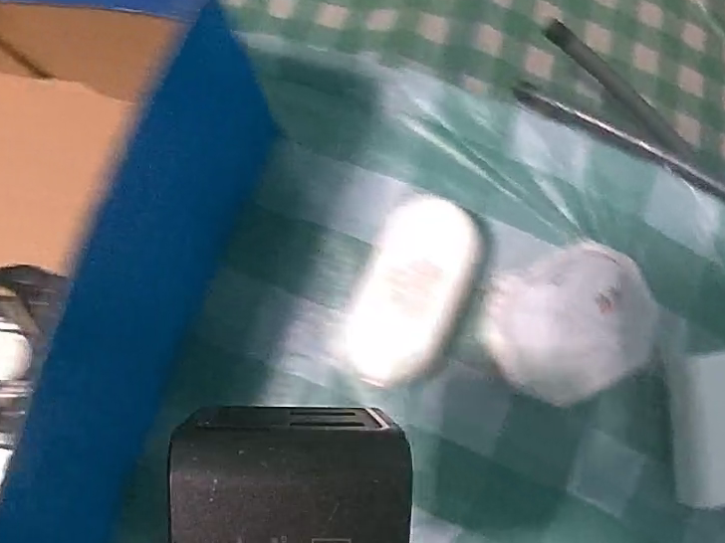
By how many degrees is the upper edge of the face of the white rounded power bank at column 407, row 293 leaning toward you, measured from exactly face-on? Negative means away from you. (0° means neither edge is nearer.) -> -10
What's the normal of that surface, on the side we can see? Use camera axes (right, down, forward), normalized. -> x=-0.03, y=-0.22, z=-0.98
